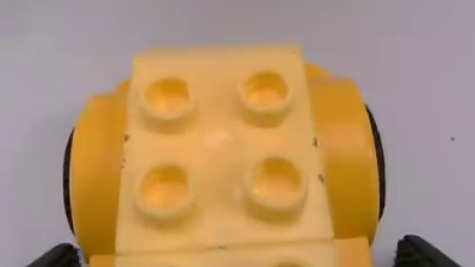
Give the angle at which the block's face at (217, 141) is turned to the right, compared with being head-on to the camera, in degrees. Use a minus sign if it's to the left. -3
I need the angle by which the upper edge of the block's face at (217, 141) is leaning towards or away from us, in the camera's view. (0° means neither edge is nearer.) Away from us by 29 degrees.
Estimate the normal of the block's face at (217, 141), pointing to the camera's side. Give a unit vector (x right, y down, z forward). (-0.01, -0.51, -0.86)
